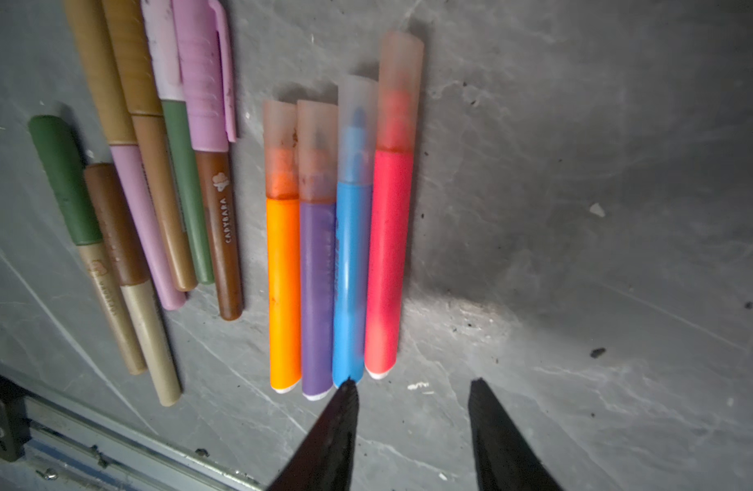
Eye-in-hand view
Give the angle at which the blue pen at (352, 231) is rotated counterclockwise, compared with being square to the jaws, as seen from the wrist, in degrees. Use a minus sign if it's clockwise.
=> -6
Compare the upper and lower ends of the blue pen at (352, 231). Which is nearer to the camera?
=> Upper
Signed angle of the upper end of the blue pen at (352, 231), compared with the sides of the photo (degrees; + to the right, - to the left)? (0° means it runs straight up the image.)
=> 2
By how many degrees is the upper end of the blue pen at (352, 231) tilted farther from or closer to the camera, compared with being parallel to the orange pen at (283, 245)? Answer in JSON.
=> {"direction": "farther", "degrees": 2}
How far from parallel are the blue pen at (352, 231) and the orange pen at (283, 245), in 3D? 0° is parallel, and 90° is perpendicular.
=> 2 degrees
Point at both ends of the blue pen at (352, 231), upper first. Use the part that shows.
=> (359, 76) and (347, 385)
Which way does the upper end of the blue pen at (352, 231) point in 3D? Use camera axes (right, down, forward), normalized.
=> [0.06, -0.96, -0.29]
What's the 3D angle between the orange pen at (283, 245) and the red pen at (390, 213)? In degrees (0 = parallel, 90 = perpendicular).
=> 1 degree
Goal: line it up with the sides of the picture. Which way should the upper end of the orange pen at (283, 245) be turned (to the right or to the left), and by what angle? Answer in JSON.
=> {"turn": "right", "degrees": 1}
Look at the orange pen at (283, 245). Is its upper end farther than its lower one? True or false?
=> False
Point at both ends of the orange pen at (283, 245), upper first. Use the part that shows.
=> (280, 101) and (286, 392)
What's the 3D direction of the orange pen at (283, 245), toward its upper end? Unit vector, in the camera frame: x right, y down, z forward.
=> [0.07, -0.94, -0.32]
